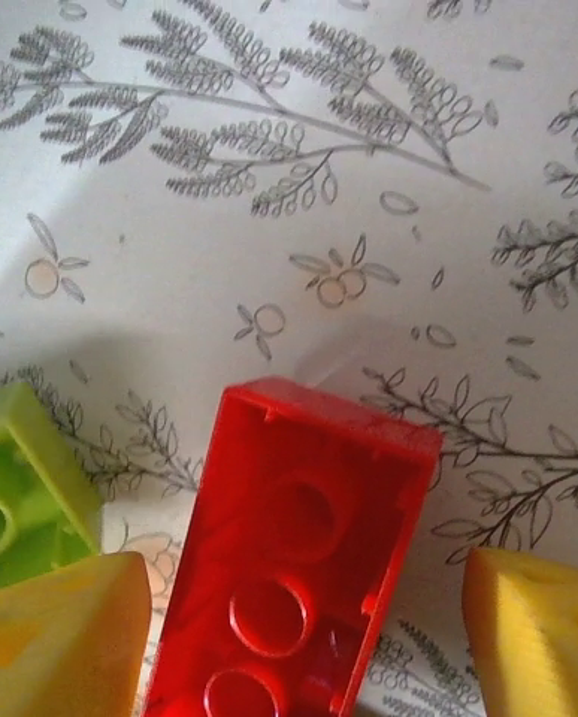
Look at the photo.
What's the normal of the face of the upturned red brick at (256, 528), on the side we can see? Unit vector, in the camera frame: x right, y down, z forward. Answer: x=-0.33, y=0.04, z=-0.94
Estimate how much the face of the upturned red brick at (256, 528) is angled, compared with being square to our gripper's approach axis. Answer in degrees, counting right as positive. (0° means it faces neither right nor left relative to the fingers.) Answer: -20
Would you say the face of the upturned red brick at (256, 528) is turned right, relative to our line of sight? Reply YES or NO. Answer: NO
